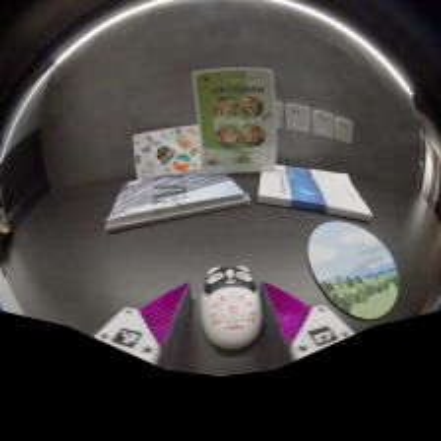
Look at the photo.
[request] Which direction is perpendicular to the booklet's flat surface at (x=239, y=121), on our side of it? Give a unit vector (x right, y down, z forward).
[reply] [-0.03, 0.58, -0.82]
